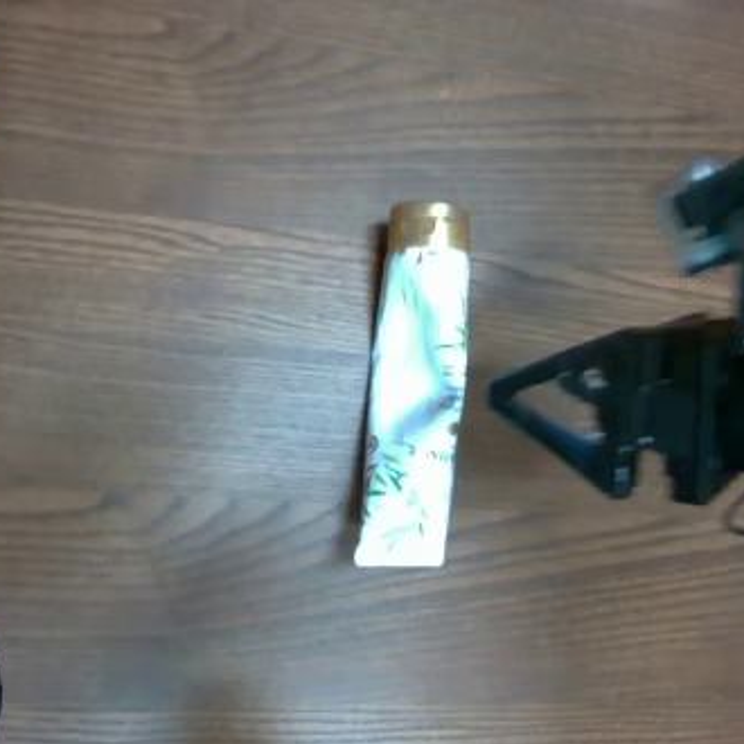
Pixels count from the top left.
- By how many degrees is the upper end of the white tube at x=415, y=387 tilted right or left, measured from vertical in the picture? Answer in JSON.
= {"direction": "right", "degrees": 5}
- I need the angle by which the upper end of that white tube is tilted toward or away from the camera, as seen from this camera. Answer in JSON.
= {"direction": "away", "degrees": 5}
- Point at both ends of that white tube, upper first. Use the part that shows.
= x=433, y=202 and x=398, y=569
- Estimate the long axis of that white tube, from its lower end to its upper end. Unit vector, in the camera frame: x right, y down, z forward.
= x=0.10, y=-0.99, z=0.10
